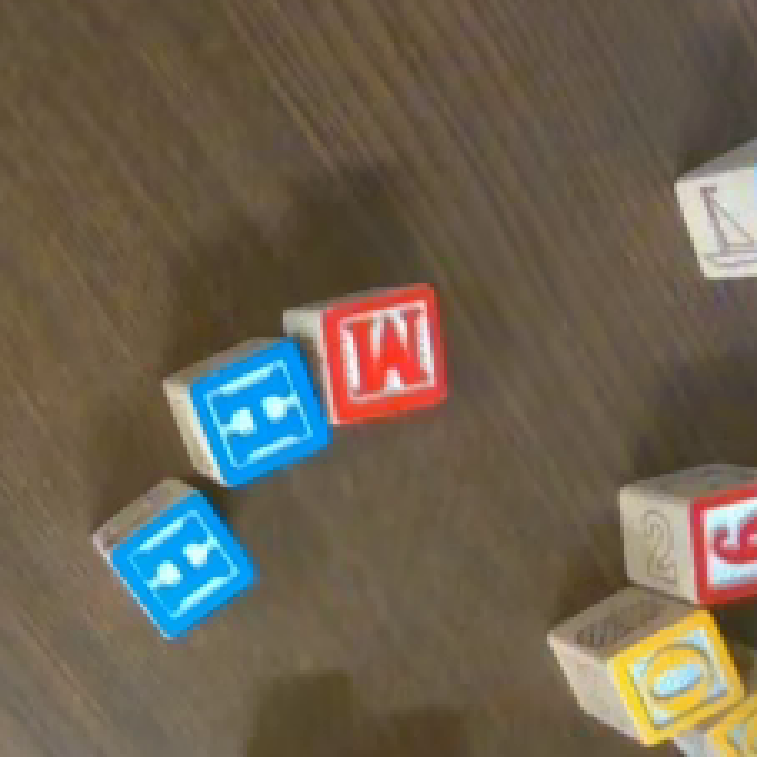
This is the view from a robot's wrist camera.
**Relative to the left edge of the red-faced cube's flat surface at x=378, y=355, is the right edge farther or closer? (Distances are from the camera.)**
Farther

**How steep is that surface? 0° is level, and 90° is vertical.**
0 degrees

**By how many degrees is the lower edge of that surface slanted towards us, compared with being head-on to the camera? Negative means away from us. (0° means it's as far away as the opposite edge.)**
-2

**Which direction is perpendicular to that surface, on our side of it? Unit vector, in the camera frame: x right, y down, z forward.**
[0.38, 0.05, -0.92]

